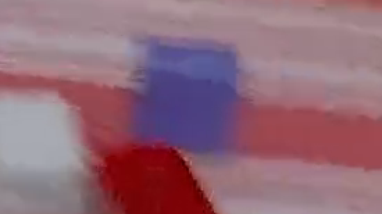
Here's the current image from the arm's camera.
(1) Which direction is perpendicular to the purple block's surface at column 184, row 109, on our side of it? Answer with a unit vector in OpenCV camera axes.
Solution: x=0.05, y=0.49, z=-0.87
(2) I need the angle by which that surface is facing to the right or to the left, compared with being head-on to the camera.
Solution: Right by 3°.
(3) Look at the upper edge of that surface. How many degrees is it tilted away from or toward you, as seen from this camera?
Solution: Toward by 30°.
